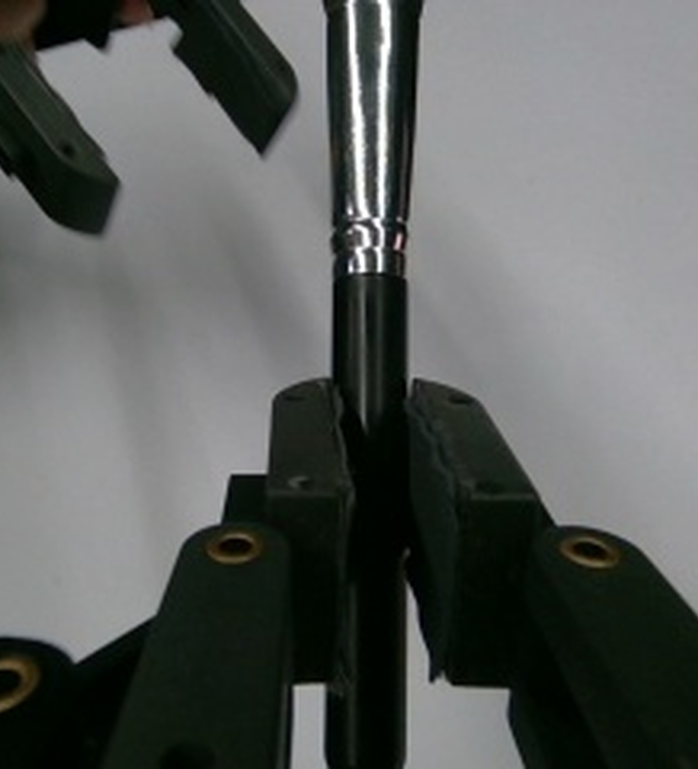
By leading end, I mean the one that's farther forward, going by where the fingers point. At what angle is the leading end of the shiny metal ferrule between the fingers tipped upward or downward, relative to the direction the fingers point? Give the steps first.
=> Ends: upper (381, 1); lower (365, 274)
Axis, lower to upper (right, down, forward): (0.06, -1.00, 0.02)
Fingers: (-0.07, -0.31, 0.95)
Result: 71 degrees up.
